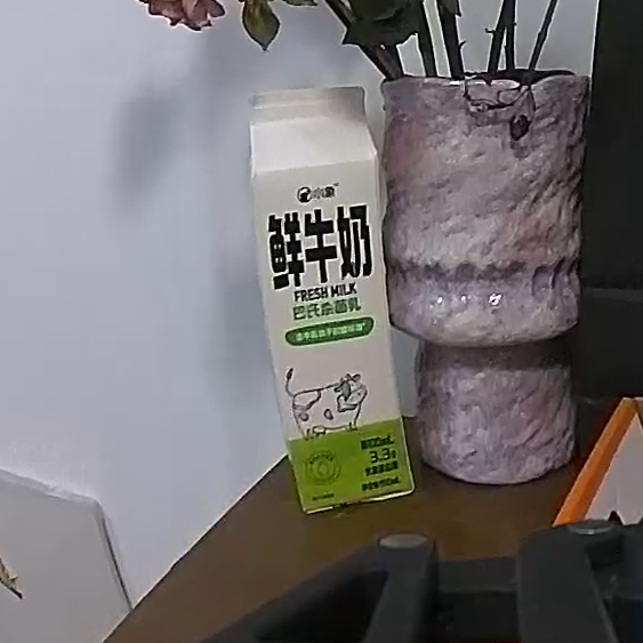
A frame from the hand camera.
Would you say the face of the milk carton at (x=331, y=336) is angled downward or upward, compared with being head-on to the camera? down
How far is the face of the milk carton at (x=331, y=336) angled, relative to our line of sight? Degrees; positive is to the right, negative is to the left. 6
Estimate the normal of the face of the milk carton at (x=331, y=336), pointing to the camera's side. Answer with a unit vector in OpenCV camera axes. (0.09, 0.26, -0.96)
